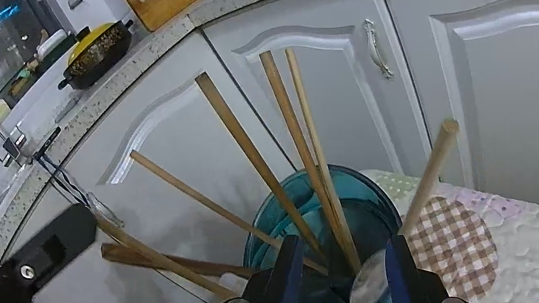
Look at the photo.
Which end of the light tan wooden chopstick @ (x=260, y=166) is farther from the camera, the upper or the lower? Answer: The lower end
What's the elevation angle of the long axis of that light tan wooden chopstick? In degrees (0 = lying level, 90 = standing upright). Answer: 78°
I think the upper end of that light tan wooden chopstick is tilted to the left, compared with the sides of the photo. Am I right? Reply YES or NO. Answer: YES
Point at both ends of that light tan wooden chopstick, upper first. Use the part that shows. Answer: (x=201, y=74) and (x=324, y=256)
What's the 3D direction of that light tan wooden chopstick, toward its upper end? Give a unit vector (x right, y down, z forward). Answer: [-0.51, -0.78, -0.35]
